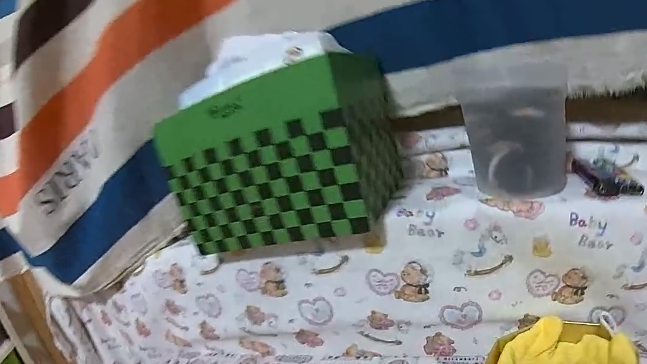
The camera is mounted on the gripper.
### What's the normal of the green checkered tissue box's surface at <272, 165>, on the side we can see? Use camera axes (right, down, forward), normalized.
(-0.36, 0.32, -0.88)

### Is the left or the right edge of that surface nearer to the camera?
Right

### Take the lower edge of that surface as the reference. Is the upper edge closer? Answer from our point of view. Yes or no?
Yes

